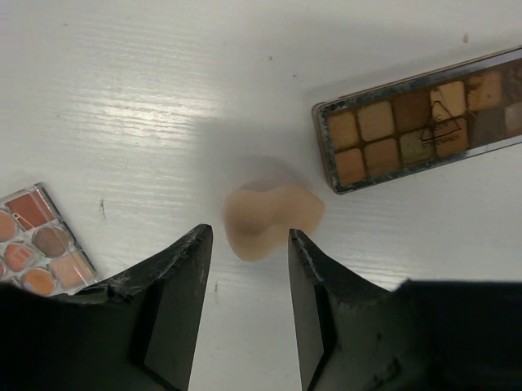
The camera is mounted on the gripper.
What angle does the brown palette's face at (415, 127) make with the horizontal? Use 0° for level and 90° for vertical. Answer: 0 deg
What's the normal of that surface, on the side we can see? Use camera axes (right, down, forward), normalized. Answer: (0.06, 0.28, -0.96)
